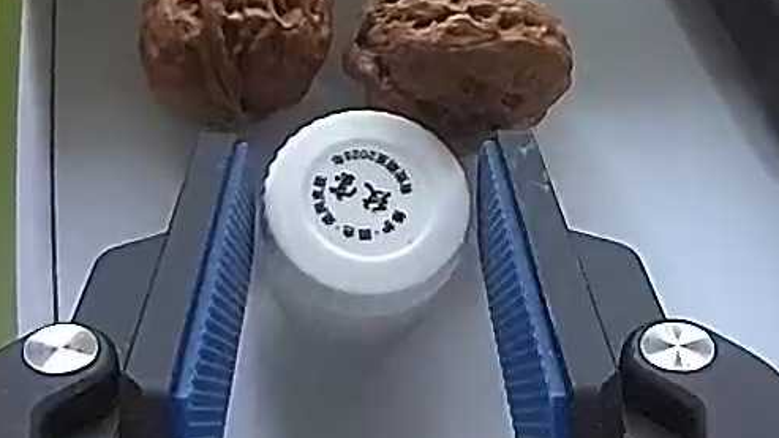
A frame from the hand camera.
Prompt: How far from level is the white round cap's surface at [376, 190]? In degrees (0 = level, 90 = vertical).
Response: 4 degrees

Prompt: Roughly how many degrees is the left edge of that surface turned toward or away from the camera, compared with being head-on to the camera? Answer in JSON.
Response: {"direction": "toward", "degrees": 7}

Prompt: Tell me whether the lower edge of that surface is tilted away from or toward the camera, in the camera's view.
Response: toward

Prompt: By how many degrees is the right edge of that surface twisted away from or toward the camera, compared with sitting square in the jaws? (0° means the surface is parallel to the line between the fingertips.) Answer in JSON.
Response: {"direction": "away", "degrees": 5}

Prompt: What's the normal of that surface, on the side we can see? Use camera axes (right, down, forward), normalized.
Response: [0.13, -0.32, -0.94]

